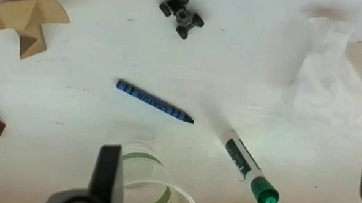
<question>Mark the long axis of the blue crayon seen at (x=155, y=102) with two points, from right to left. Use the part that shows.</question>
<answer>(x=194, y=121) and (x=117, y=83)</answer>
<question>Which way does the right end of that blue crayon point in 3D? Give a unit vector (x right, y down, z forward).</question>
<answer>[0.85, 0.43, 0.31]</answer>
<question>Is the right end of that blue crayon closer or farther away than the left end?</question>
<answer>Farther away</answer>
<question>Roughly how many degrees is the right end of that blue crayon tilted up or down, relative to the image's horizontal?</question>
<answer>27° down</answer>
